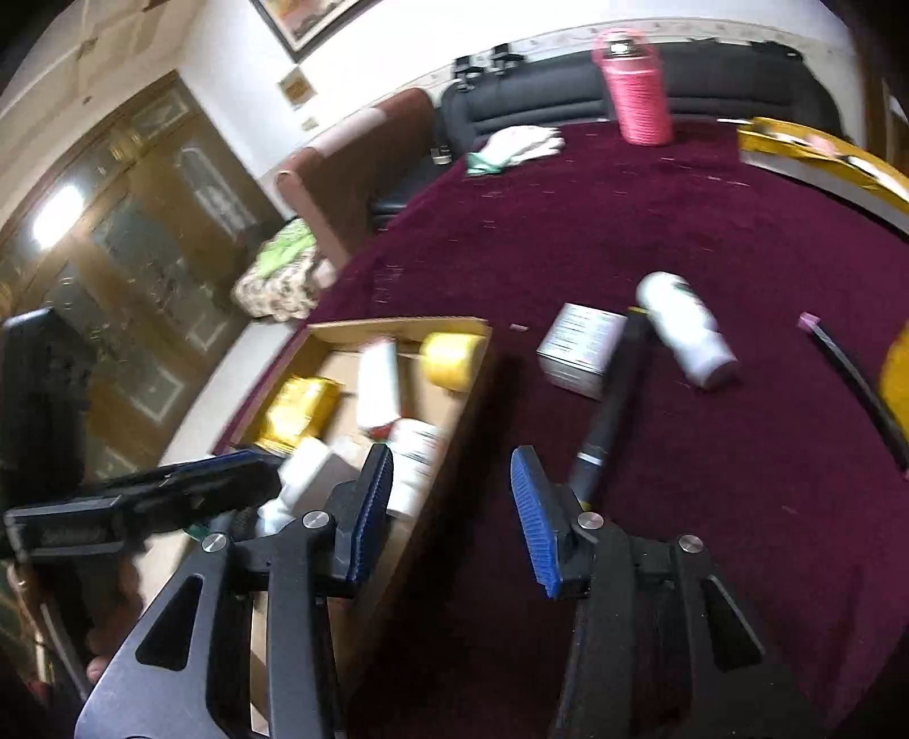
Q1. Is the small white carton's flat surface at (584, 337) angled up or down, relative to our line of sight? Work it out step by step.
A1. Normal (right, down, forward): x=-0.40, y=-0.57, z=-0.71
Result: Up

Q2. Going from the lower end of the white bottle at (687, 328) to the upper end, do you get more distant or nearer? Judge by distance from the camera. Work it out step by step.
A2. Ends: upper (648, 272); lower (720, 386)
Axis, lower to upper (right, down, forward): x=-0.13, y=-0.79, z=0.60
Result: More distant

